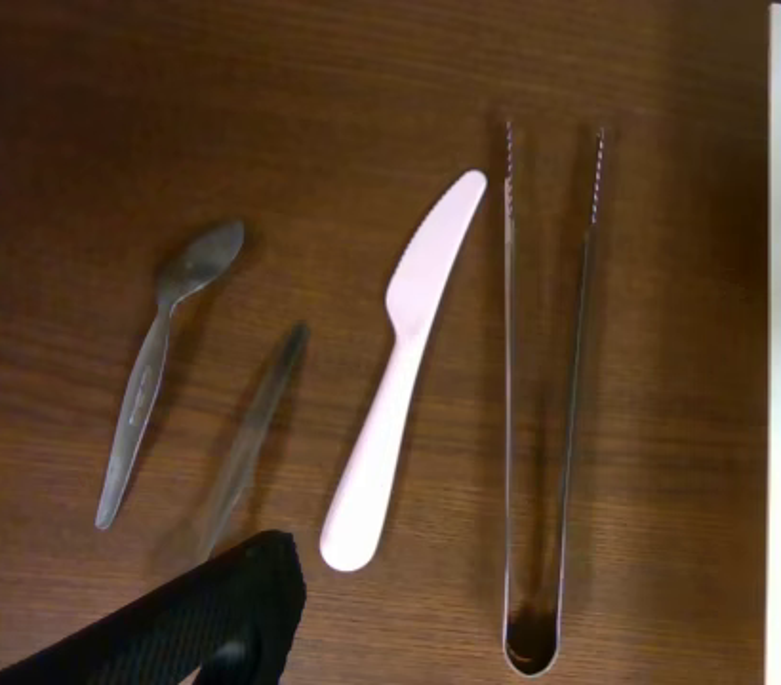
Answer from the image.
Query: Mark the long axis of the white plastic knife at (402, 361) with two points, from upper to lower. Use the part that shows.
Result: (457, 164) and (343, 570)
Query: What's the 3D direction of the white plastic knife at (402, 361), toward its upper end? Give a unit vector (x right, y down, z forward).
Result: (0.26, -0.95, 0.14)
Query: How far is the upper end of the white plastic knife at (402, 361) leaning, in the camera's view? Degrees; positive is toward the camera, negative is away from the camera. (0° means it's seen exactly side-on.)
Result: -7
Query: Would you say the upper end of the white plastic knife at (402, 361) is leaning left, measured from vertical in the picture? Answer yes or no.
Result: No.
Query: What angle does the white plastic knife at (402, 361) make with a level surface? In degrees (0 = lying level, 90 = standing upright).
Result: 1 deg.
